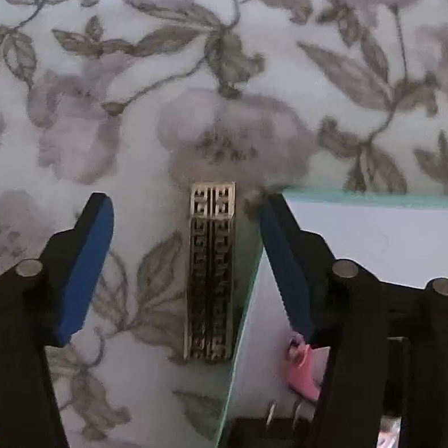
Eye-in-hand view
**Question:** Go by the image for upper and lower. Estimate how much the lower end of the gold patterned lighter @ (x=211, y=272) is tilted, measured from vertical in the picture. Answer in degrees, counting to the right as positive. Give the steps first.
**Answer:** Ends: lower (x=208, y=360); upper (x=212, y=182)
Result: -1

